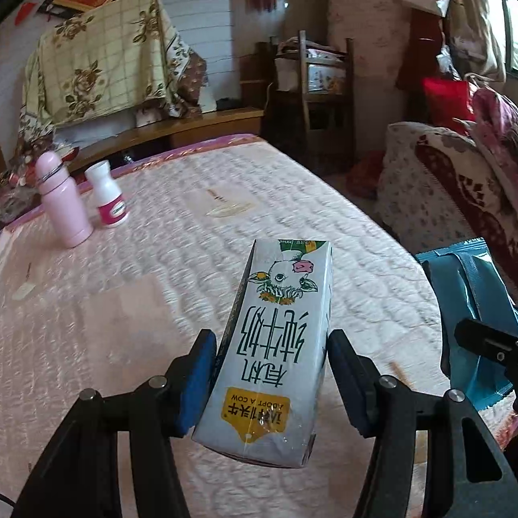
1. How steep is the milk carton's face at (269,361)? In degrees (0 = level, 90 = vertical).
5 deg.
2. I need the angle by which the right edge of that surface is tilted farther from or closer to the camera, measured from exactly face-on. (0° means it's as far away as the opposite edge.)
8 deg closer to the camera.
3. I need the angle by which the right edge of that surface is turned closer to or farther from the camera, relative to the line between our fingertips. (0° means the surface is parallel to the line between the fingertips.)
8 deg closer to the camera.
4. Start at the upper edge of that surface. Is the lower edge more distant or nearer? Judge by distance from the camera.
Nearer.
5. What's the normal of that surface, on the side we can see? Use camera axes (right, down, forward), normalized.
[-0.15, -0.70, -0.69]
